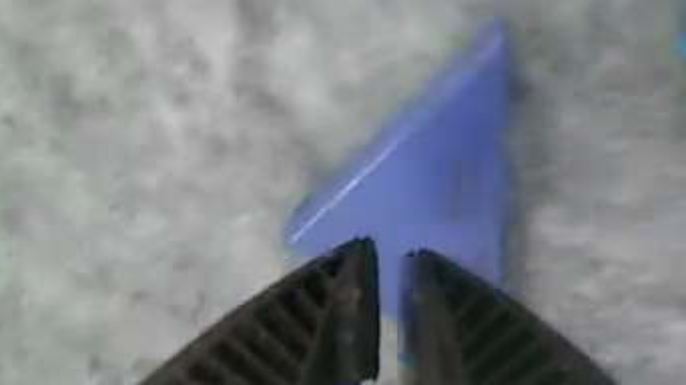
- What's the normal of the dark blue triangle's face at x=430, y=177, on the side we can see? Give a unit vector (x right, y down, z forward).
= x=-0.14, y=0.52, z=-0.84
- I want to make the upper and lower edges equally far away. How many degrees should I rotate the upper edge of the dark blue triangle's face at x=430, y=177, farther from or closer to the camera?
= turn it 30 deg farther from the camera
